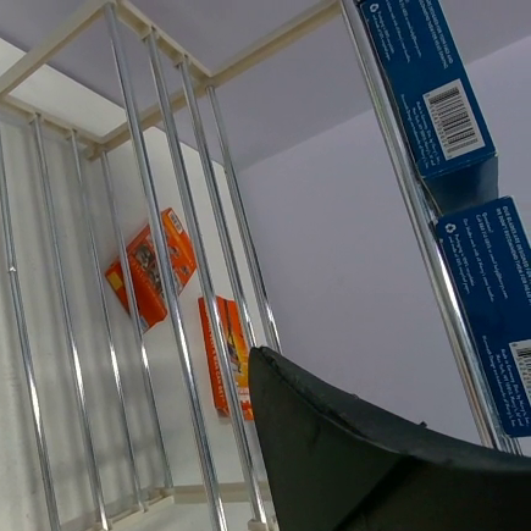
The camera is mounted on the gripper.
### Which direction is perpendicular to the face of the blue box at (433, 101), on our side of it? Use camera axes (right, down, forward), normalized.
x=-0.37, y=-0.08, z=-0.93

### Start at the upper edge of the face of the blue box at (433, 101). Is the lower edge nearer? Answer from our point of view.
yes

